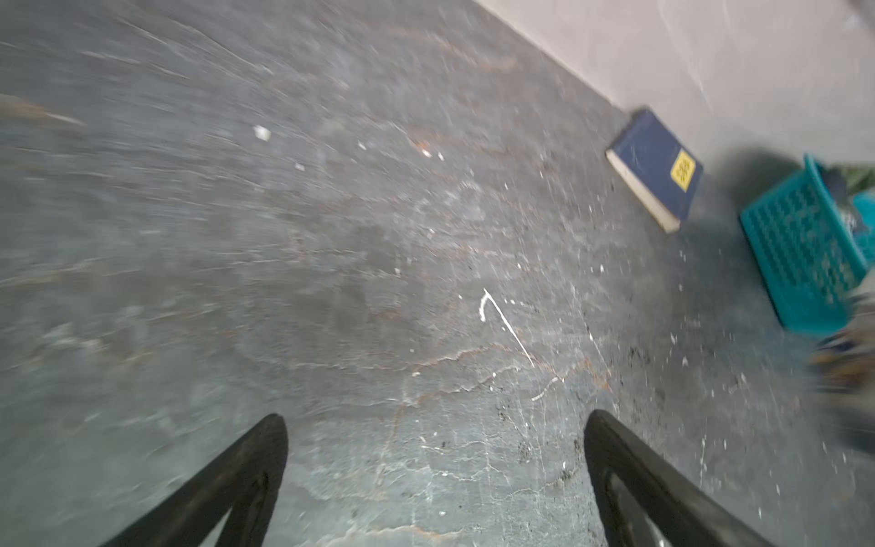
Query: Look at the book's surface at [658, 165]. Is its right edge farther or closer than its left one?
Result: farther
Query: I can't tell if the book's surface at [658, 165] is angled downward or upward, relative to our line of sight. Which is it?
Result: up
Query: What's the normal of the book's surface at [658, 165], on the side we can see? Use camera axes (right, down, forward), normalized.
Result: [0.37, -0.37, -0.85]
